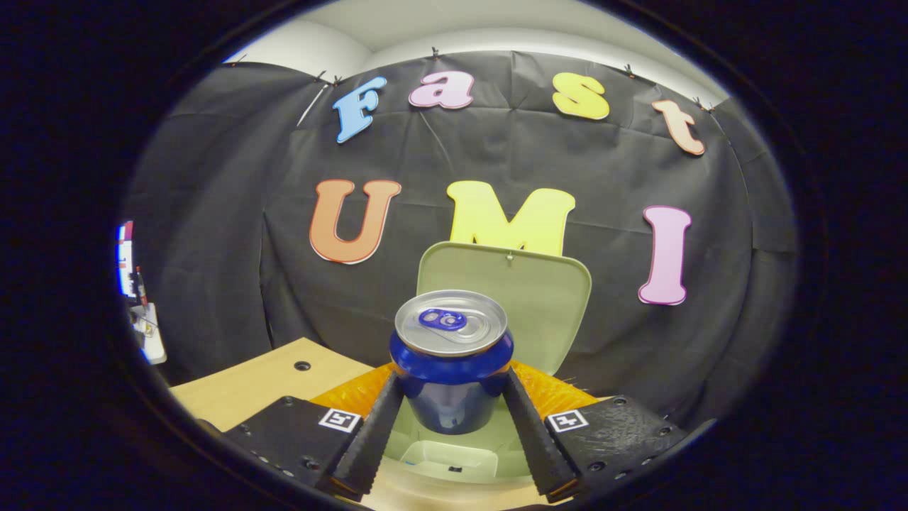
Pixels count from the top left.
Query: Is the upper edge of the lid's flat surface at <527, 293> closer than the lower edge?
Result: yes
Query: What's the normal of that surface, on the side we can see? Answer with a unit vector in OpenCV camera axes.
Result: x=-0.21, y=0.14, z=-0.97
